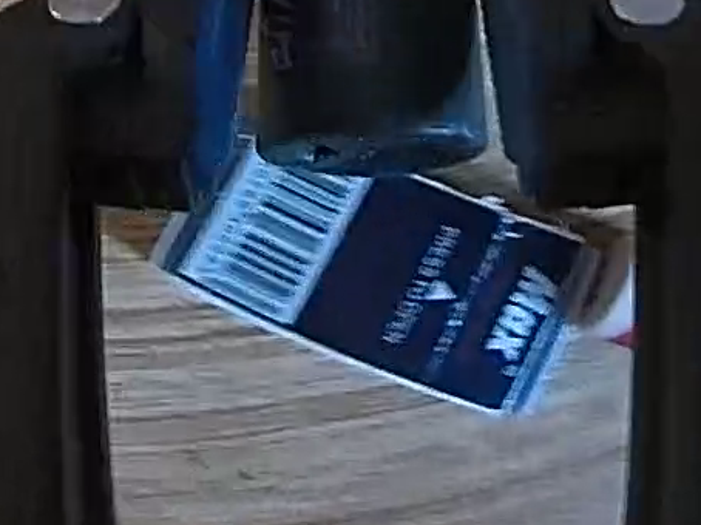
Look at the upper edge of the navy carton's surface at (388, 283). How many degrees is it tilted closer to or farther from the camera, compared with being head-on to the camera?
closer by 6 deg
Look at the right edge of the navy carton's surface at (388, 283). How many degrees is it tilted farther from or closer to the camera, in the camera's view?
farther by 5 deg
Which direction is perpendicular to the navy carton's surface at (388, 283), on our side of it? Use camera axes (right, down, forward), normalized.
(0.05, 0.09, -0.99)
